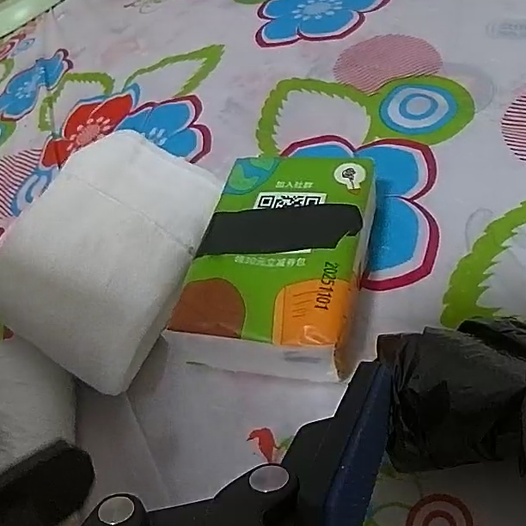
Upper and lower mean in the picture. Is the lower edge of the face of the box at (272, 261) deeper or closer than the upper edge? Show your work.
Normal (right, down, forward): (-0.30, -0.58, -0.76)
Result: closer
